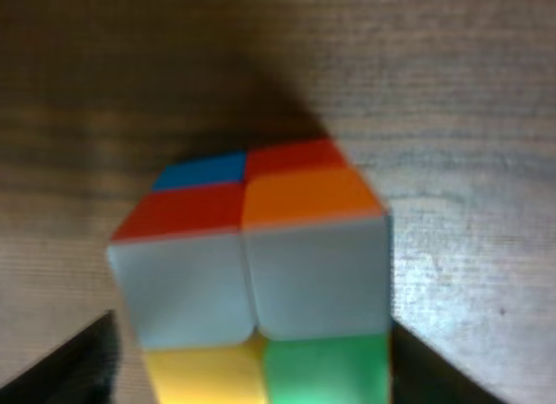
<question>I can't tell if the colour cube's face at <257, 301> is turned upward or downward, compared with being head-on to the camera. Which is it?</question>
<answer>down</answer>
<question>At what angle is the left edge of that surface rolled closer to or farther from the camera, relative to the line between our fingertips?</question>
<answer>5 degrees farther</answer>
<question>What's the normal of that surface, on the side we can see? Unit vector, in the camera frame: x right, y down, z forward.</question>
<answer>x=0.02, y=0.35, z=-0.94</answer>
